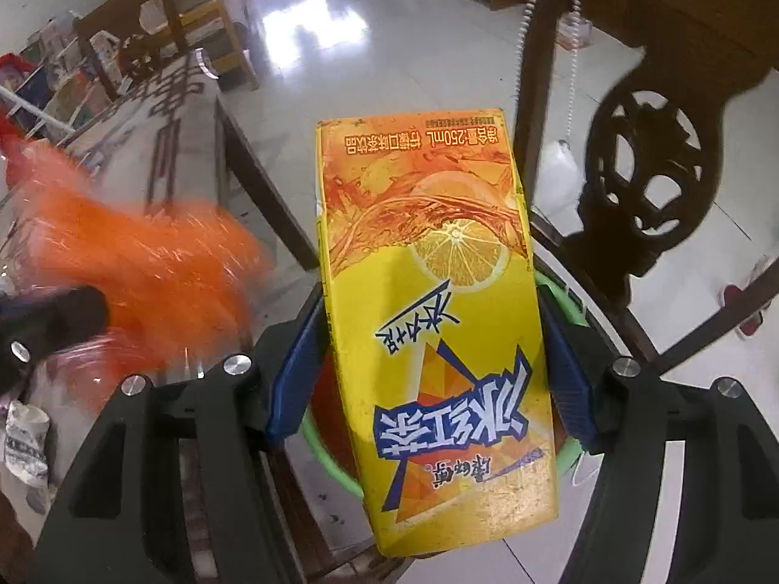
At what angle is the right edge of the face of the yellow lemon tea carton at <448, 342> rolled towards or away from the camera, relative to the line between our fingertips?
6° away
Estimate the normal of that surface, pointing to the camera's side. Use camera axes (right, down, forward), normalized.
(0.01, -0.04, -1.00)
